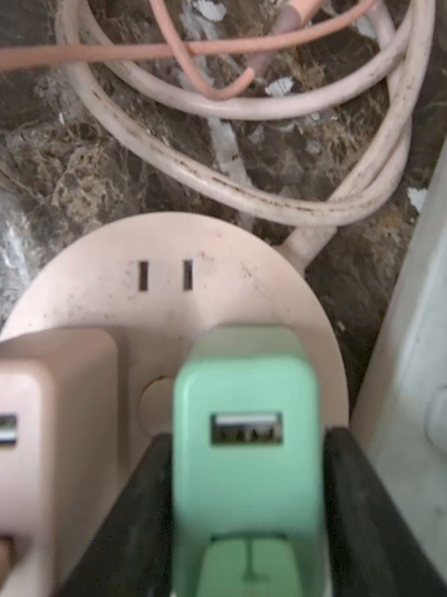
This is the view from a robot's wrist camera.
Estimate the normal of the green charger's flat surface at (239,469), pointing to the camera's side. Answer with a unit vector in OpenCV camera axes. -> [-0.03, 0.03, -1.00]
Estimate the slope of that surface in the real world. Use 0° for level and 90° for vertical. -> 3 degrees
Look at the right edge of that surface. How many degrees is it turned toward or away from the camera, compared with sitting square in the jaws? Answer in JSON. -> {"direction": "away", "degrees": 1}
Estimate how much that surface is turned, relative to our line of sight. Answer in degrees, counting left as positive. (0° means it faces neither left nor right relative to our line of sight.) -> 0
